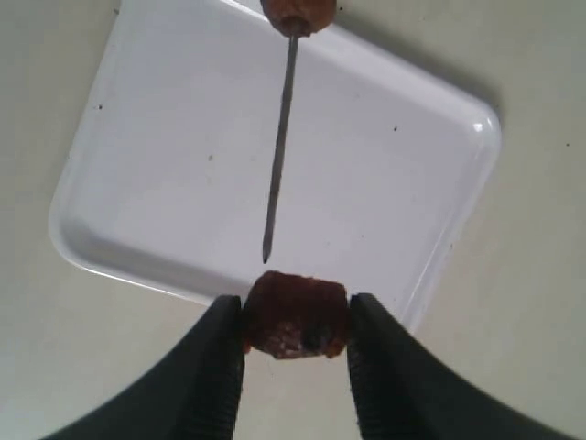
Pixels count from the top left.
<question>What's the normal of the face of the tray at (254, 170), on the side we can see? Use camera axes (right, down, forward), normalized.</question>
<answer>(0.22, 0.25, -0.94)</answer>
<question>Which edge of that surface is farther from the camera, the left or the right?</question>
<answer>Right</answer>
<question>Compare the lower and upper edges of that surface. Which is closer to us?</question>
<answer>Upper</answer>
